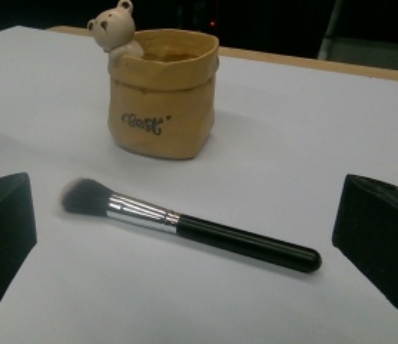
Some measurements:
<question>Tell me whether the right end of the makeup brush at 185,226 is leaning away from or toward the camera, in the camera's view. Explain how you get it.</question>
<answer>Ends: right 320,264; left 63,190
Axis, left to right (right, down, forward): (0.95, 0.21, -0.21)
Result: toward the camera</answer>
